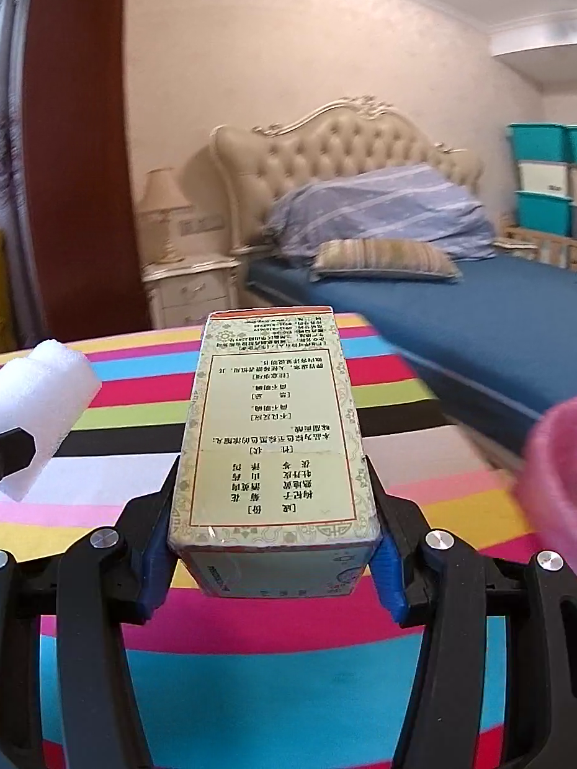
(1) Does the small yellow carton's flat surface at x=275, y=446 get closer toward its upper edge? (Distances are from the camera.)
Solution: No.
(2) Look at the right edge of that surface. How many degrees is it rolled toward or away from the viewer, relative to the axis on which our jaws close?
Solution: 4 degrees toward.
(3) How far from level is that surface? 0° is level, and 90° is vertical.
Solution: 18 degrees.
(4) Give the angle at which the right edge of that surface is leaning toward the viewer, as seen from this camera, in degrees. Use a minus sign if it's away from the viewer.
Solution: 4
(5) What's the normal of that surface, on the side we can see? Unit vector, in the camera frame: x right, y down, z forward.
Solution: (-0.03, -0.71, -0.71)
